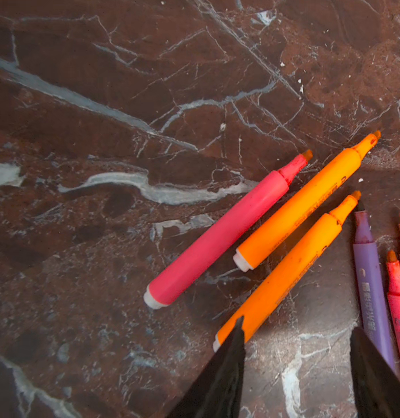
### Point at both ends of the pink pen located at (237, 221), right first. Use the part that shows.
(310, 151) and (148, 306)

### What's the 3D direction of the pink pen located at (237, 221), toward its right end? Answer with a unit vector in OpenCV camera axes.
x=0.73, y=-0.67, z=-0.13

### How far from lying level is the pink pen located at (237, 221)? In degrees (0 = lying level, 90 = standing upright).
1 degree

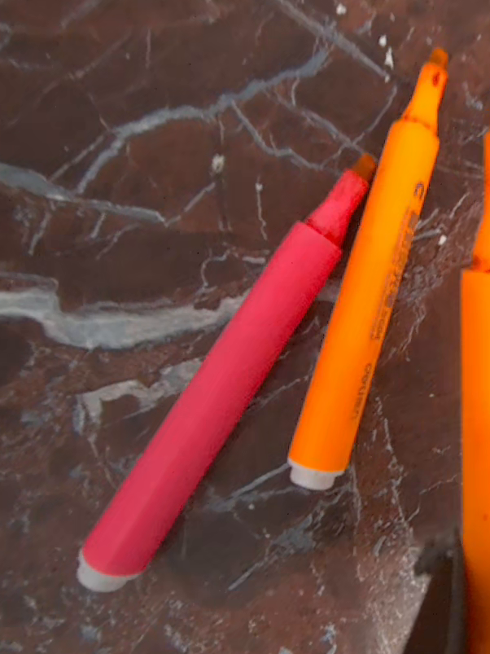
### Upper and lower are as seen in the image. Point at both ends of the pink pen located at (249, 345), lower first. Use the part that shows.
(92, 590) and (371, 156)

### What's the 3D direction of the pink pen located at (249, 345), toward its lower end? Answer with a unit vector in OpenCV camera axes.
x=-0.52, y=0.84, z=0.12

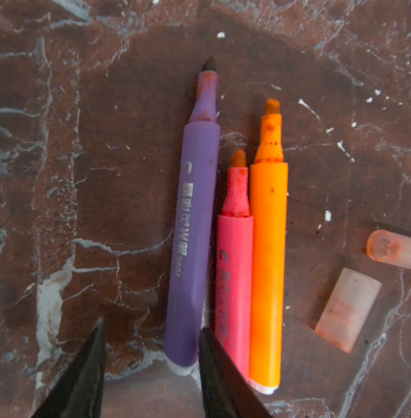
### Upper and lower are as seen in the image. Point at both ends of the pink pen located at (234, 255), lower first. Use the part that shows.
(230, 377) and (237, 150)

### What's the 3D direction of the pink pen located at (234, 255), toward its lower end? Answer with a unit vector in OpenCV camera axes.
x=-0.03, y=1.00, z=0.04

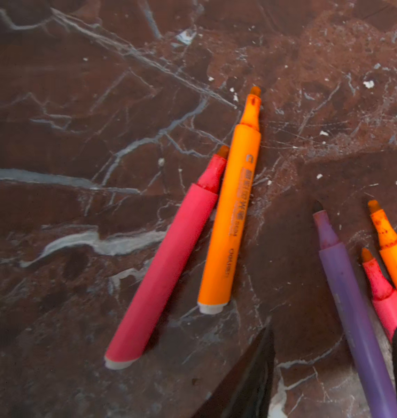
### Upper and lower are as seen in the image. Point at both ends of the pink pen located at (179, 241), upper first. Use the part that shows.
(227, 146) and (115, 369)

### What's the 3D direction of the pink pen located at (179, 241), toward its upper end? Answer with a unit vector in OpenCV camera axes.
x=0.42, y=-0.90, z=-0.11

